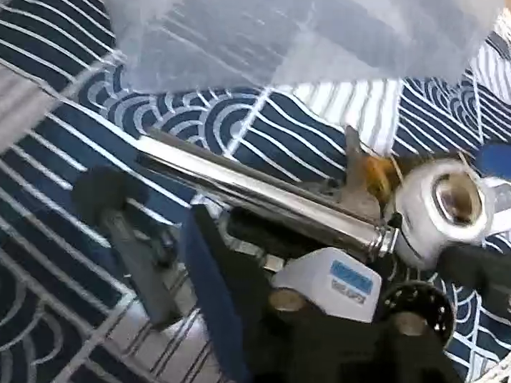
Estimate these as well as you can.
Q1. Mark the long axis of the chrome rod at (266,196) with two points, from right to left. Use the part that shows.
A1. (393,248) and (137,143)

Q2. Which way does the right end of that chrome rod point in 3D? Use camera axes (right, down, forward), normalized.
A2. (0.92, 0.38, 0.07)

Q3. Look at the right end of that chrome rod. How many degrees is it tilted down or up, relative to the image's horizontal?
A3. 22° down

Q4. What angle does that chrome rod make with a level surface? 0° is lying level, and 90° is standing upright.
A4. 5°

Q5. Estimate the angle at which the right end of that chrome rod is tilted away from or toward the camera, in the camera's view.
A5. 6° away

